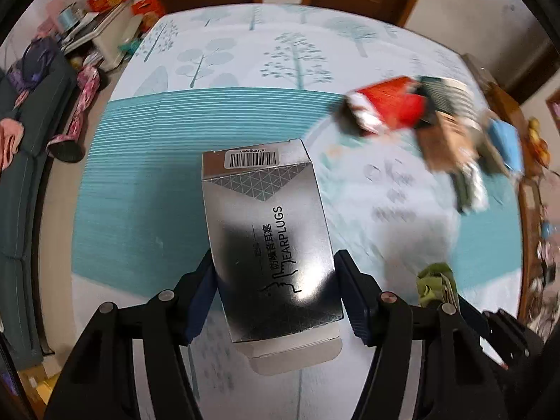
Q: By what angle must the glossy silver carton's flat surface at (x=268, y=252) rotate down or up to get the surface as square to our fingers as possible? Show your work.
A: Normal (right, down, forward): [0.06, -0.16, -0.98]
Fingers: [-0.03, -0.31, 0.95]
Result: turn it 28° down
